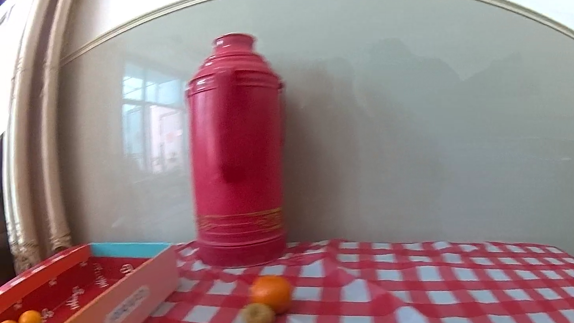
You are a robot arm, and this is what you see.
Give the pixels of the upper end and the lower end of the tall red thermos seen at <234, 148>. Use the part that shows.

<235, 33> and <242, 266>

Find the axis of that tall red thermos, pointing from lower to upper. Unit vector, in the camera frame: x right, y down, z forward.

(-0.02, -1.00, -0.07)

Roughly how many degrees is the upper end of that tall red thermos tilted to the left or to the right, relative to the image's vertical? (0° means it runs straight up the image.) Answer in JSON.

{"direction": "left", "degrees": 2}

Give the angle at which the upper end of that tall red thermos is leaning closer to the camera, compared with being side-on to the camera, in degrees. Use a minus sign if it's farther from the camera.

1

